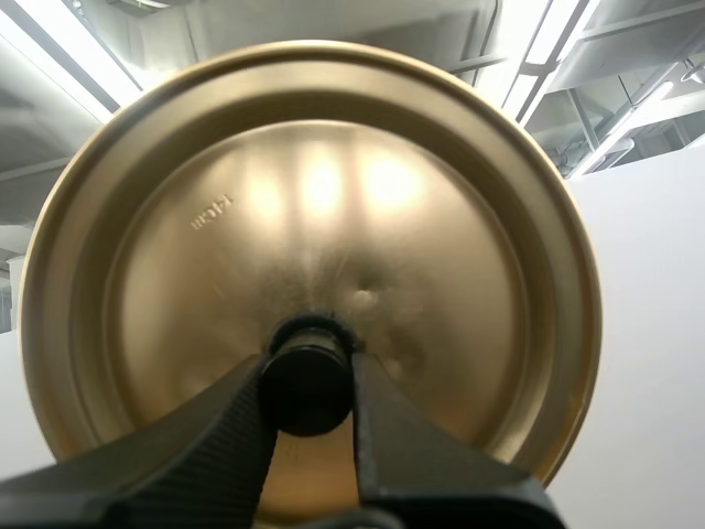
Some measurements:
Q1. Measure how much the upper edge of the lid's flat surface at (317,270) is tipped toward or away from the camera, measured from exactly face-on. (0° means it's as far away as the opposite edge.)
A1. 4° toward the camera.

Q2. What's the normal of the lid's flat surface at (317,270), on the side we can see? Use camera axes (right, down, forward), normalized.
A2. x=-0.01, y=0.06, z=-1.00

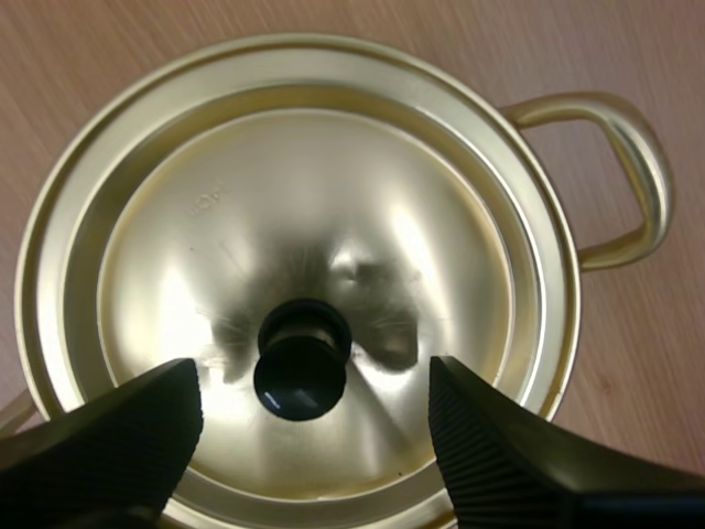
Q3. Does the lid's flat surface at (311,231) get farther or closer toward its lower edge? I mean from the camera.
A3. Farther.

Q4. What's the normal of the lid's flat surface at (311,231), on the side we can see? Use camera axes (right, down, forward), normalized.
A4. x=0.03, y=0.22, z=-0.98

